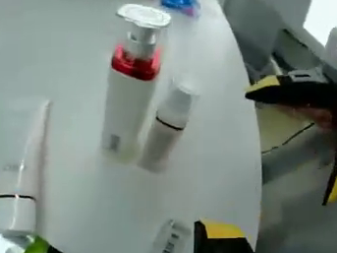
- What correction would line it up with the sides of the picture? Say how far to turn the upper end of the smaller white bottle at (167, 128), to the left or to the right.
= Turn it to the left by 22°
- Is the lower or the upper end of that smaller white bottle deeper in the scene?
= The lower end
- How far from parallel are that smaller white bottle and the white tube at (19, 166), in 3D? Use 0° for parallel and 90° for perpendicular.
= 82°
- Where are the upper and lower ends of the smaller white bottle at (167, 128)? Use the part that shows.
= (184, 84) and (148, 170)
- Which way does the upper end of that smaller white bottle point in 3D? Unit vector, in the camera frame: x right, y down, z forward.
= (0.29, -0.68, -0.68)
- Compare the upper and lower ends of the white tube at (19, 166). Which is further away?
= The upper end
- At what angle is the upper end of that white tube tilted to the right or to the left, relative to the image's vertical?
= To the right by 6°
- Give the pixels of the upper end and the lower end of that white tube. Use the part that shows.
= (29, 96) and (14, 235)
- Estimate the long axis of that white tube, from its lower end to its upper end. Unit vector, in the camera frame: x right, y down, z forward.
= (-0.42, -0.63, 0.66)
